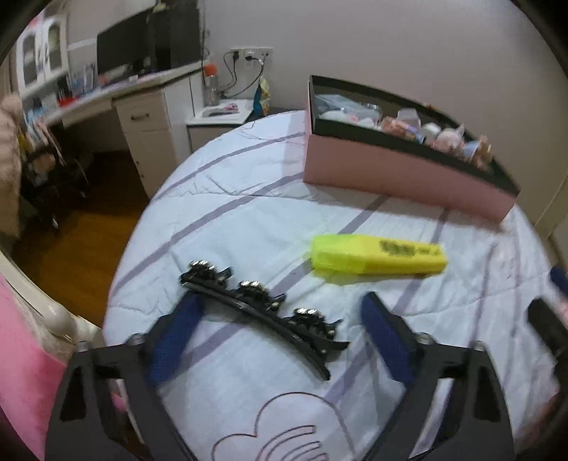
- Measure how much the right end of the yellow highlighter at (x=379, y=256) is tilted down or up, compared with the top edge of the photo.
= 5° down
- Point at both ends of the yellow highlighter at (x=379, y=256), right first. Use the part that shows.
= (x=447, y=261) and (x=310, y=250)
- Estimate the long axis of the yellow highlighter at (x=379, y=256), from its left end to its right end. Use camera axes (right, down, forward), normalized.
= (0.99, 0.11, 0.06)
